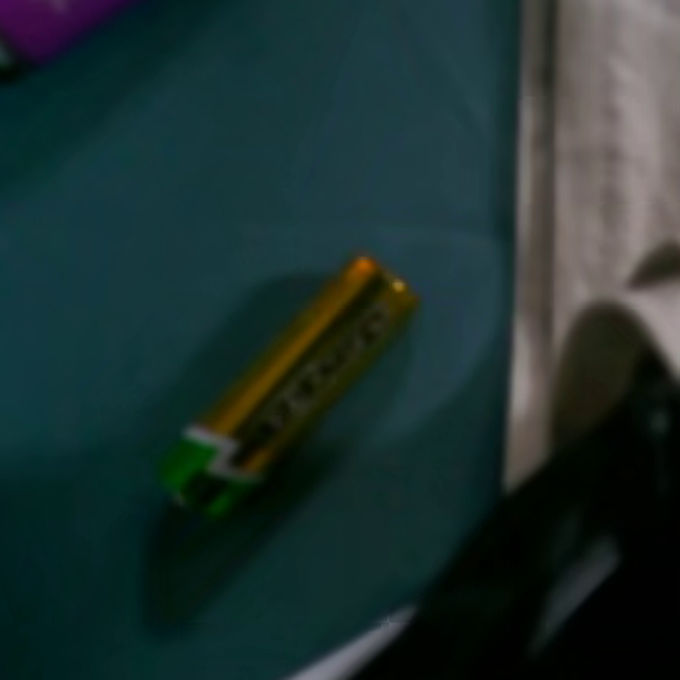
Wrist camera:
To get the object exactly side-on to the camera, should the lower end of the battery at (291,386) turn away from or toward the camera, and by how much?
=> Turn it away from the camera by 2°.
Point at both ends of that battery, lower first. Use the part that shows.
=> (178,504) and (396,276)
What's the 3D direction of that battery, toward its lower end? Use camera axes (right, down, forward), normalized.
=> [-0.67, 0.74, -0.10]
